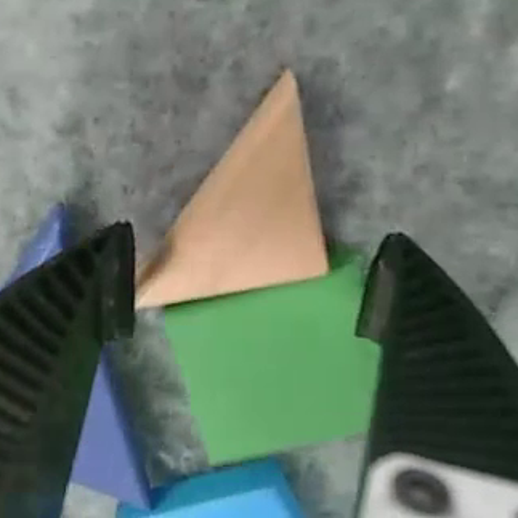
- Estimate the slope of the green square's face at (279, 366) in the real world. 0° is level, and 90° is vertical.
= 2°
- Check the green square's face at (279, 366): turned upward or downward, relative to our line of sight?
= Down
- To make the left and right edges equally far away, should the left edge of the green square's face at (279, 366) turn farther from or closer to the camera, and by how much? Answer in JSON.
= {"turn": "farther", "degrees": 6}
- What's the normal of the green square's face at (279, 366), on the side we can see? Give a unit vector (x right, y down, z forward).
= x=0.06, y=0.54, z=-0.84
